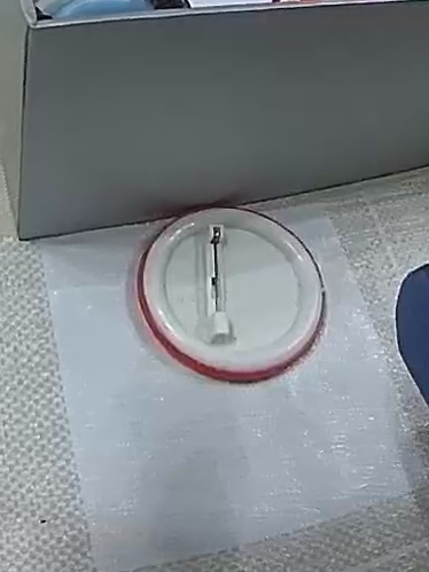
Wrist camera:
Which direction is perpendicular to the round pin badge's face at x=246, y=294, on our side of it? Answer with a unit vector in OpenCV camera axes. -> (0.22, -0.47, -0.85)
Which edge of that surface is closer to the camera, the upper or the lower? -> the lower edge
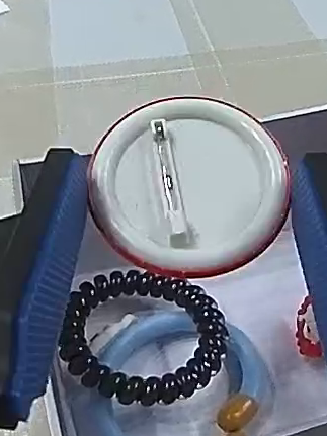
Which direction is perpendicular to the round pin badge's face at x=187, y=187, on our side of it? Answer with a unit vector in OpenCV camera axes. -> (-0.02, -0.33, -0.94)
